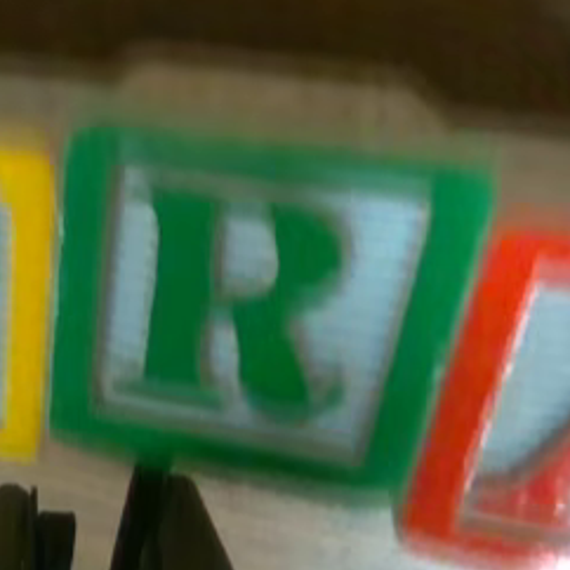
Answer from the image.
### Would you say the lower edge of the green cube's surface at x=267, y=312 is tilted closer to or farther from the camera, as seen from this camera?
farther from the camera

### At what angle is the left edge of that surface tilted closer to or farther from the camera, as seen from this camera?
closer to the camera by 1 degree

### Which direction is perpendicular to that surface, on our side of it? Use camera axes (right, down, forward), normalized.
[0.04, 0.39, -0.92]

